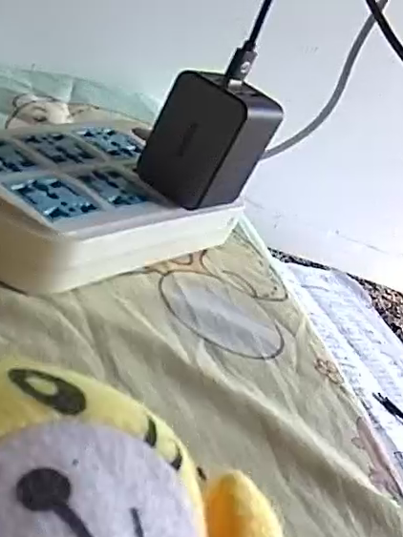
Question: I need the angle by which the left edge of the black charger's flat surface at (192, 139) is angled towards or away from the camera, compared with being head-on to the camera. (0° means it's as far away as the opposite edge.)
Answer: 31 degrees away.

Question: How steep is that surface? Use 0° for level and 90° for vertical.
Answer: 88 degrees.

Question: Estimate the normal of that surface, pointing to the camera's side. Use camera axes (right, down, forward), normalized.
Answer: [-0.51, 0.18, -0.84]

